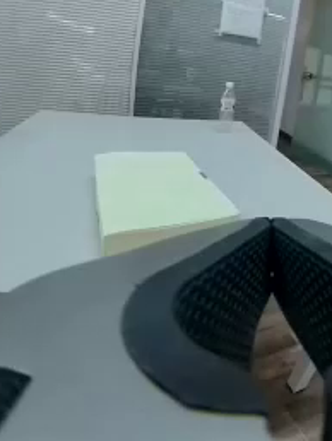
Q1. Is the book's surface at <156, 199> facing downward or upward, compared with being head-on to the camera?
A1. Upward.

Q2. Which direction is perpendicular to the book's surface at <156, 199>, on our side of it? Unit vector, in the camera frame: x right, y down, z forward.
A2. (0.02, -0.81, -0.59)

